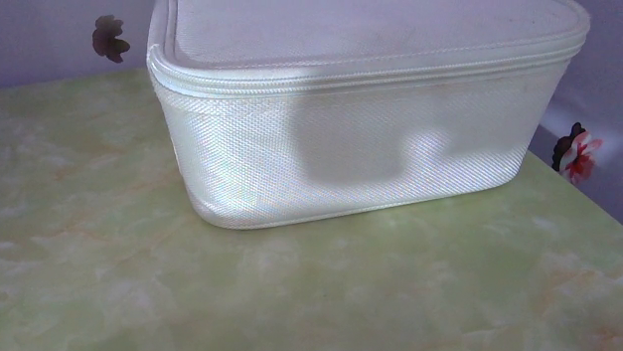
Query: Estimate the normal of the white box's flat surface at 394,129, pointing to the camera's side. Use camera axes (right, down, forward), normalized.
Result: x=0.24, y=0.59, z=-0.77
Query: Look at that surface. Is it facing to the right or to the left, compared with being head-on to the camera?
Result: right
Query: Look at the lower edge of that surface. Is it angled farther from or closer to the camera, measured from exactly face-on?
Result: farther
